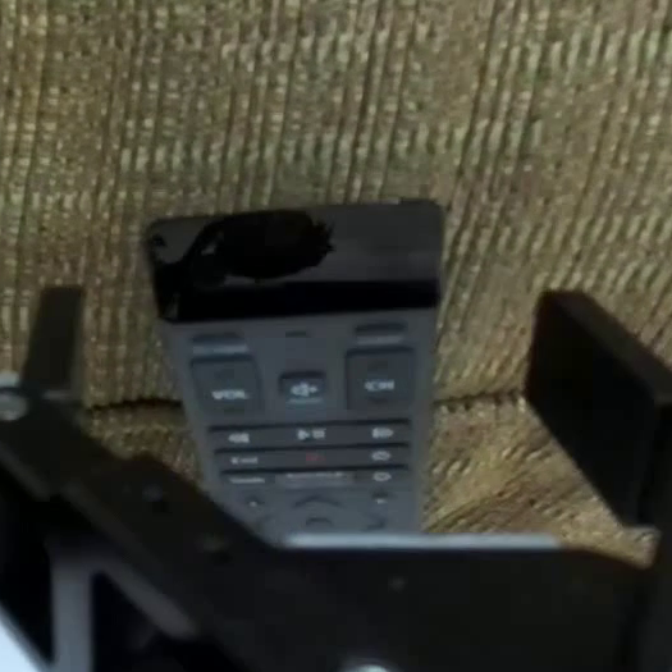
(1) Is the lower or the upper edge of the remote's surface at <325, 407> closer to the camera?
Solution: Upper
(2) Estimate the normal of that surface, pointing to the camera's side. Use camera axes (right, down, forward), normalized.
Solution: (0.03, 0.79, -0.61)
